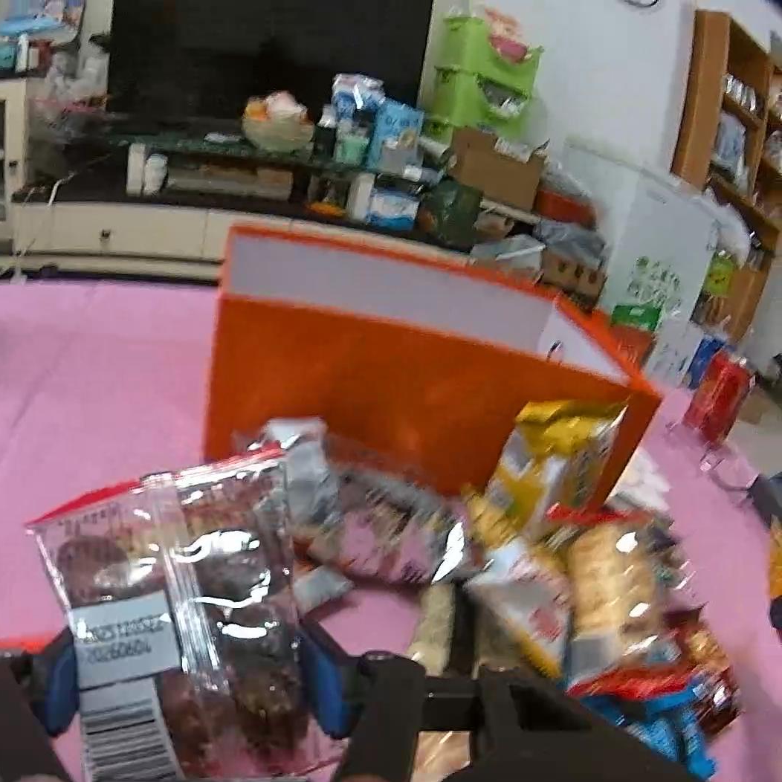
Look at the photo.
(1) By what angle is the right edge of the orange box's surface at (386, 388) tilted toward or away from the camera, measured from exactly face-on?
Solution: 12° away from the camera
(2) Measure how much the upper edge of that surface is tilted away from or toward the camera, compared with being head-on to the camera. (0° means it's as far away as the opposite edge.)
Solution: 30° toward the camera
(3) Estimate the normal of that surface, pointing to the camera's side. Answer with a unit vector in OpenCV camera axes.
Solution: x=0.19, y=0.50, z=-0.84
